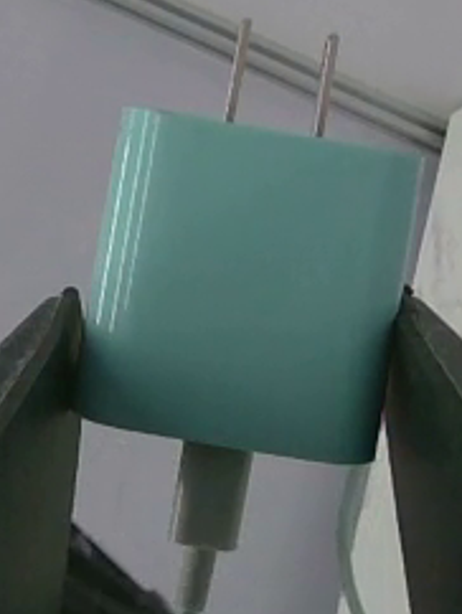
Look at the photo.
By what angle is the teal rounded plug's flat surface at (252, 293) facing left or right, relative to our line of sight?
right by 1 degree
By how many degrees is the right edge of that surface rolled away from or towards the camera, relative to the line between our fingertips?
away from the camera by 1 degree
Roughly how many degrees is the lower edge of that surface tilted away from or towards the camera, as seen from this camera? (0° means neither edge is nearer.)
away from the camera by 4 degrees
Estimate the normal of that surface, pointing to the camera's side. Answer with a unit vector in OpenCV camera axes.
x=0.00, y=0.09, z=-1.00
